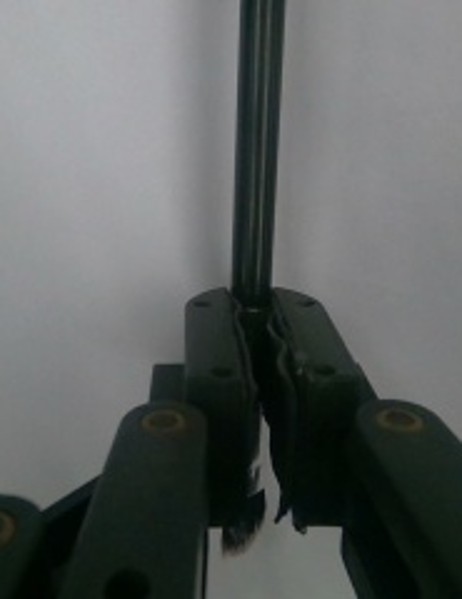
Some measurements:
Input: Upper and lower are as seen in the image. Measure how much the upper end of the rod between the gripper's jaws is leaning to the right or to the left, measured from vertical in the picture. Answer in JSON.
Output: {"direction": "right", "degrees": 2}
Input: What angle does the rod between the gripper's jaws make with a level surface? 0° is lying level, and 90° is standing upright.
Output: 4°
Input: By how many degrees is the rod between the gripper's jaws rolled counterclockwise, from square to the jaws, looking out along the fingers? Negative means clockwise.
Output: -1
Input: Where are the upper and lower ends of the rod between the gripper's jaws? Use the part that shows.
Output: (x=263, y=0) and (x=250, y=308)
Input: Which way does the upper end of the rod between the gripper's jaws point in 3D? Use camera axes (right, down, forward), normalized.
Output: (0.03, -0.96, -0.27)
